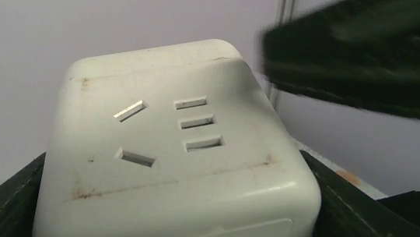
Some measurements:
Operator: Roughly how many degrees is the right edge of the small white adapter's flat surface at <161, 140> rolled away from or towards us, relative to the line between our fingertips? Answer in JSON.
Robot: {"direction": "towards", "degrees": 3}
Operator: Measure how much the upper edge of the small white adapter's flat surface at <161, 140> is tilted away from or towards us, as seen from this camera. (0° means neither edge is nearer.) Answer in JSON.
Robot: {"direction": "away", "degrees": 42}
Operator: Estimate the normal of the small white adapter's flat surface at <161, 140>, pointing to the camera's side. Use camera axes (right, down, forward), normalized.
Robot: [0.00, -0.71, -0.71]
